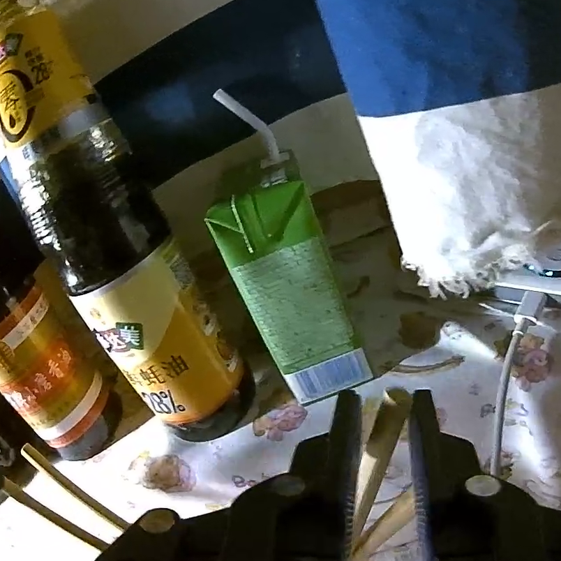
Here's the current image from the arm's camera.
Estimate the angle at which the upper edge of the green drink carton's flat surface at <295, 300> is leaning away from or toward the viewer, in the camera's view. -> 31° toward
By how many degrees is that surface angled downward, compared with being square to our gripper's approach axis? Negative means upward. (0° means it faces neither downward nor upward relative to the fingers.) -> 16
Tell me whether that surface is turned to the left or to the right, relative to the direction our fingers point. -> right
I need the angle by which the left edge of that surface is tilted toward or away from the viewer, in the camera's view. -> 6° toward
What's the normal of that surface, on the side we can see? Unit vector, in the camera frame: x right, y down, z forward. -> x=0.05, y=0.47, z=-0.88
